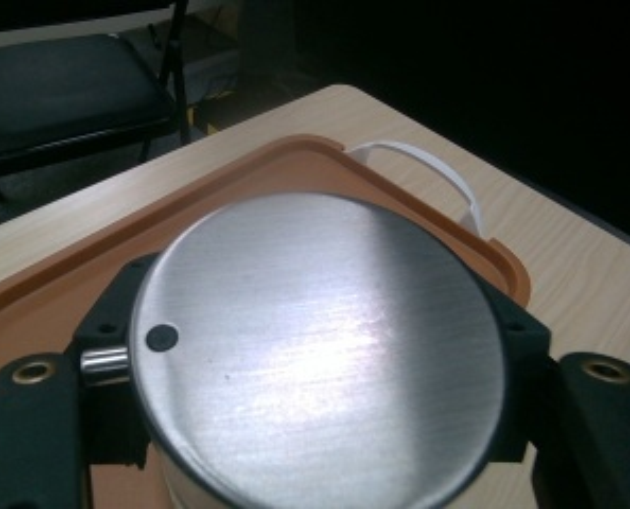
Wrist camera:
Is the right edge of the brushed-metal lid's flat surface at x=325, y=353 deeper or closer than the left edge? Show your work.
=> Normal (right, down, forward): (0.12, -0.64, -0.76)
Result: Deeper.
